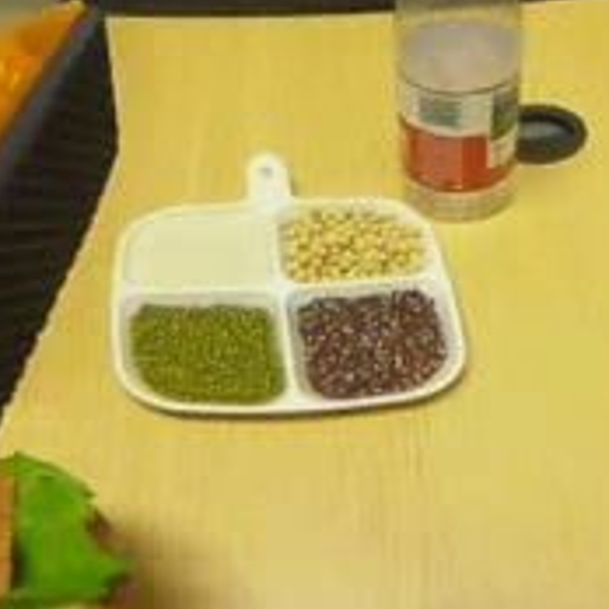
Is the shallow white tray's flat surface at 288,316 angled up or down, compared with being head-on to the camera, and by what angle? up by 33°
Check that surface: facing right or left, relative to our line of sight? left
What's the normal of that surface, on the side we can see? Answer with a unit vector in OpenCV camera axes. (-0.15, -0.55, -0.82)
